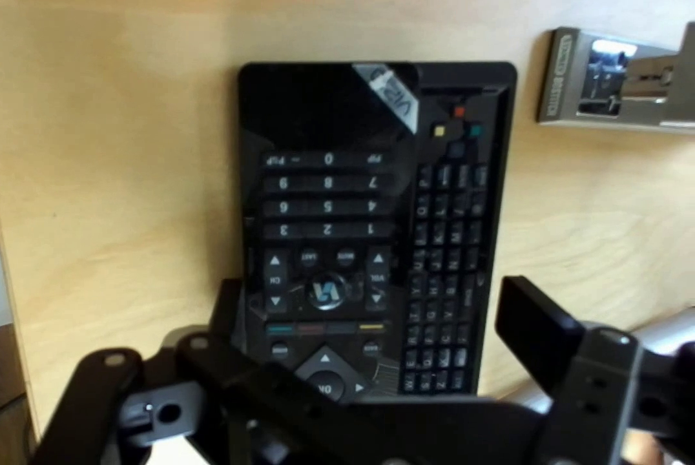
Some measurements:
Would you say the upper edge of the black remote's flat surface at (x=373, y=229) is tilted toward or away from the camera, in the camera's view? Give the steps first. Normal (right, down, forward): [0.27, 0.23, -0.94]
Result: toward
